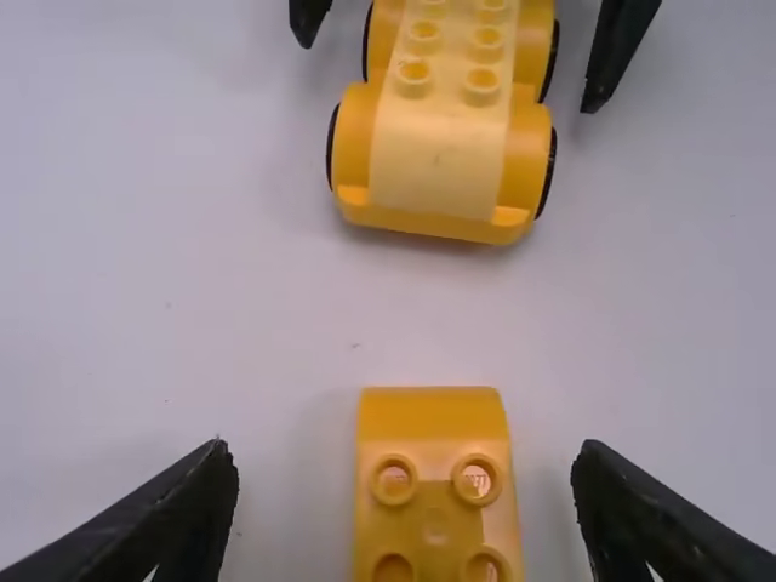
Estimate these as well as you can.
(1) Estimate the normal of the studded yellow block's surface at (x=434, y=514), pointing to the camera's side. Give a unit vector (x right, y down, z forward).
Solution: x=0.07, y=-0.46, z=-0.88
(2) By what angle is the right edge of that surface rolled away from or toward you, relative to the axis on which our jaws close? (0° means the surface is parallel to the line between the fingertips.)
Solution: Away by 5 deg
